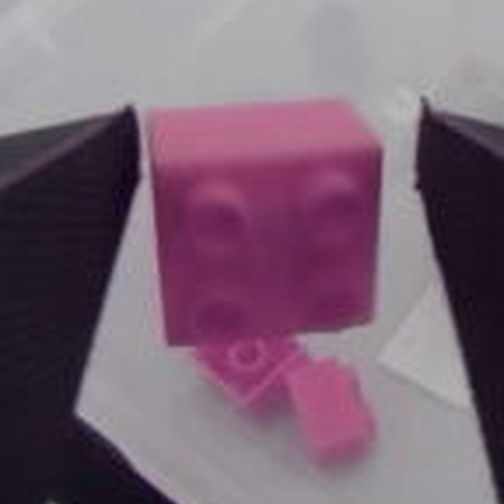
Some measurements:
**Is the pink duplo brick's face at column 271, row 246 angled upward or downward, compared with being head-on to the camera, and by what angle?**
down by 28°

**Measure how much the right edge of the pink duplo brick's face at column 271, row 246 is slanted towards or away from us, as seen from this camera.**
away by 6°

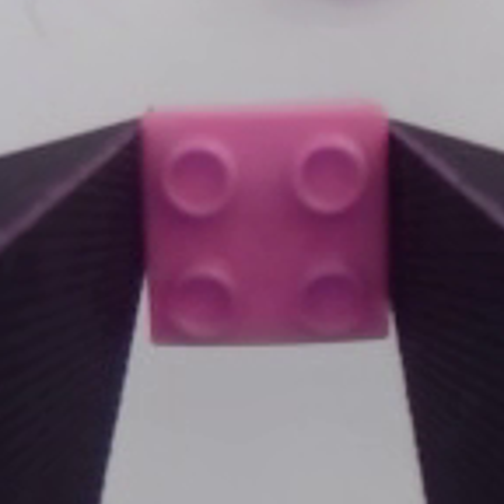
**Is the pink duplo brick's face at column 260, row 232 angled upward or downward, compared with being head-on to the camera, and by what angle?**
down by 15°

